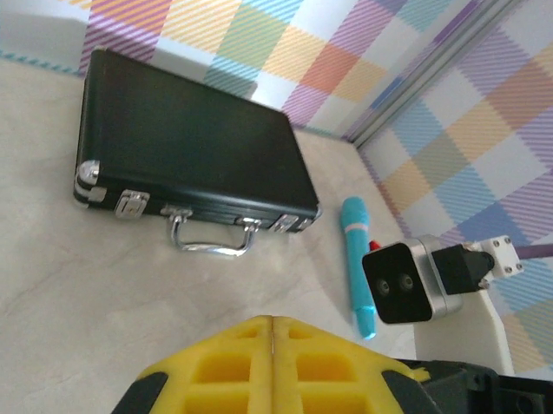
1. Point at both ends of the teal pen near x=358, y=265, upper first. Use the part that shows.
x=352, y=197 and x=363, y=338
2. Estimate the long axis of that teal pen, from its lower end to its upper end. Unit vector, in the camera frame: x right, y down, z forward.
(0.08, -0.79, 0.61)
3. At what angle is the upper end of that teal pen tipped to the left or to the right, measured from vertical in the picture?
Left by 4°
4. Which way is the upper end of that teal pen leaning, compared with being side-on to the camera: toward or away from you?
Away
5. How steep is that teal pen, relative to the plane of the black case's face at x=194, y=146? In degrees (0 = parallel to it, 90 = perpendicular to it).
4°
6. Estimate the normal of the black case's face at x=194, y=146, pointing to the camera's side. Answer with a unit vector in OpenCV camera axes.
(0.55, -0.54, -0.64)
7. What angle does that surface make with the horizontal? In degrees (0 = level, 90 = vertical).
1°
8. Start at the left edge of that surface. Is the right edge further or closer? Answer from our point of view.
Further
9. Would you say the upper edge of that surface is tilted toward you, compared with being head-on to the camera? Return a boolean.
False
